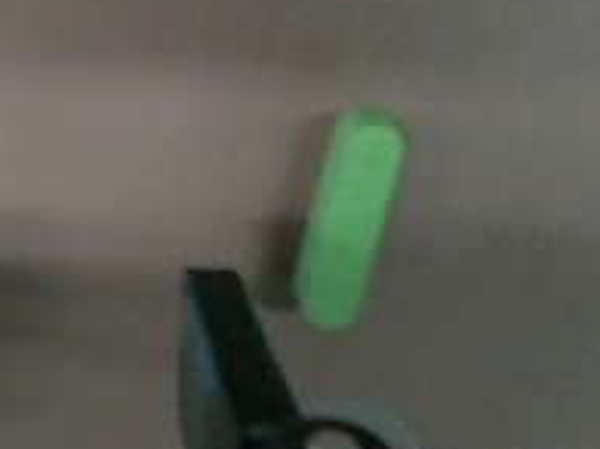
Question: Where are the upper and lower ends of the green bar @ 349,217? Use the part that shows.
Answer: 379,110 and 318,326

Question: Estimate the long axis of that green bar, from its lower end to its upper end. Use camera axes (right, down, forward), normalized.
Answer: [0.28, -0.90, -0.33]

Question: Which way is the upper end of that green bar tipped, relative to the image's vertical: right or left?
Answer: right

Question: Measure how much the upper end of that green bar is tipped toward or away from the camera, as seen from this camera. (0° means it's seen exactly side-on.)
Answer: 19 degrees toward the camera

